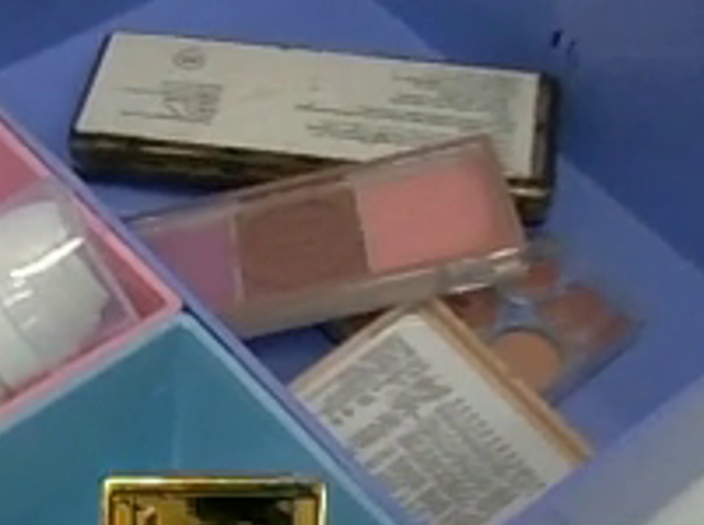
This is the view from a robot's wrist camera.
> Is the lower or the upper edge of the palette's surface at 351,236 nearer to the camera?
The lower edge.
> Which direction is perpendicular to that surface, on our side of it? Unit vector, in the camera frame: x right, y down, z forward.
x=-0.16, y=-0.69, z=-0.70
